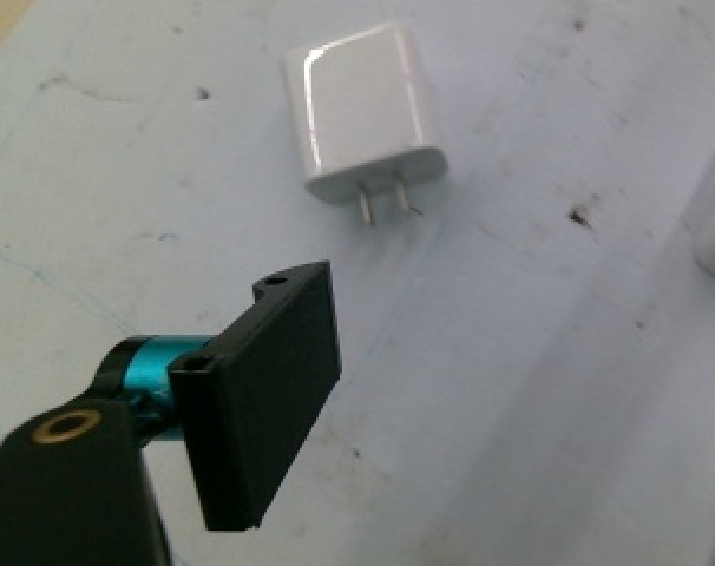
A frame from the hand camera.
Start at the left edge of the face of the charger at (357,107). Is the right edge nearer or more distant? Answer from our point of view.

Nearer

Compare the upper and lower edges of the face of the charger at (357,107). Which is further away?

The upper edge

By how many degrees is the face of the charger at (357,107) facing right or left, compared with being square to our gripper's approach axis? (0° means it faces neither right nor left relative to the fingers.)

Left by 4°

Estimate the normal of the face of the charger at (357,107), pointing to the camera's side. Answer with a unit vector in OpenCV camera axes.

x=-0.32, y=-0.16, z=-0.93

